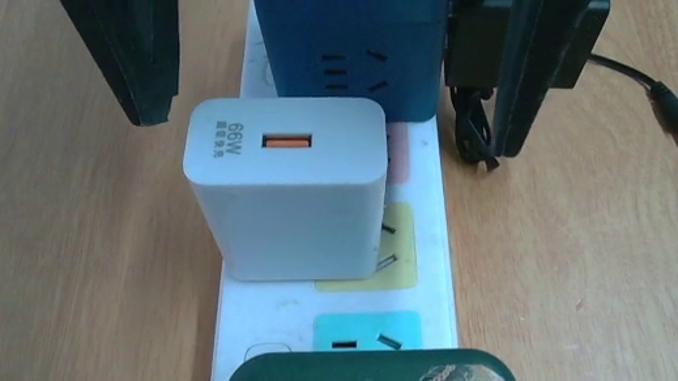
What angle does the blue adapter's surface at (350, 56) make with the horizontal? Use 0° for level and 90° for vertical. 89°
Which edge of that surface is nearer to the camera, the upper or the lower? the upper edge
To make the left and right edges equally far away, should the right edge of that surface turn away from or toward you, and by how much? turn it toward me by 2°
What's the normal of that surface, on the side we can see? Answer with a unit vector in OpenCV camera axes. [0.02, 0.81, -0.58]
